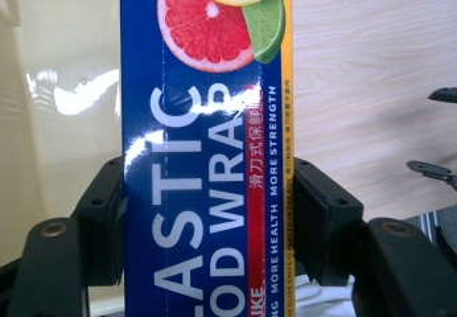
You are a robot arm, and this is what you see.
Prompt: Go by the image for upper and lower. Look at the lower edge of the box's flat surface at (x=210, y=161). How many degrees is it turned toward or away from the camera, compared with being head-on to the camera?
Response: 0°

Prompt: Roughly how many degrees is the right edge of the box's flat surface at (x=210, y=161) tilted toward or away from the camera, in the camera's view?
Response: 9° away

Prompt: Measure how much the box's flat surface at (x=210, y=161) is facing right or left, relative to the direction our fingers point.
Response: 3° right

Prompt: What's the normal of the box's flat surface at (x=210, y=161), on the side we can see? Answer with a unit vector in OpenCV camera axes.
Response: [0.22, -0.01, -0.98]

